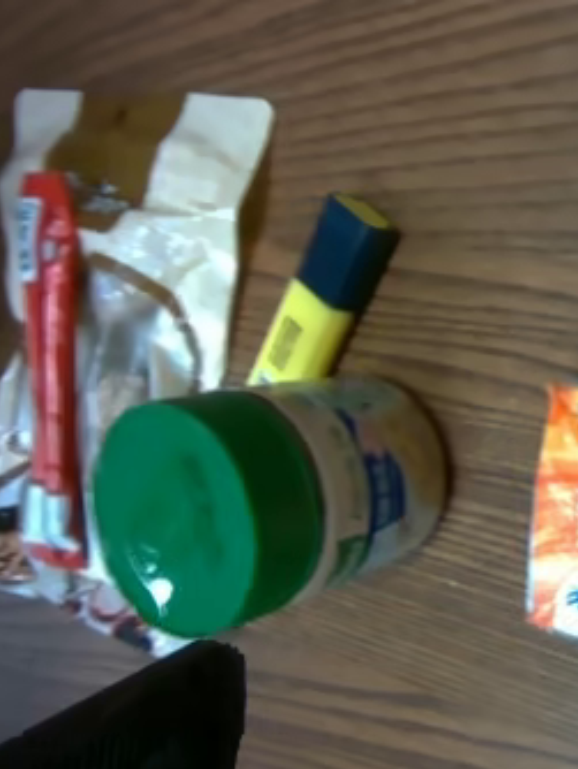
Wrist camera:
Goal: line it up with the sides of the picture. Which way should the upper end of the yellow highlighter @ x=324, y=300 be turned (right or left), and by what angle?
turn it left by 25°
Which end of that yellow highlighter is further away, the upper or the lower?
lower
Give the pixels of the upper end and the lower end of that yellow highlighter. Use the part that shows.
x=369, y=205 and x=280, y=396
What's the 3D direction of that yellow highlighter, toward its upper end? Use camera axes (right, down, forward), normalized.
(0.35, -0.80, -0.49)
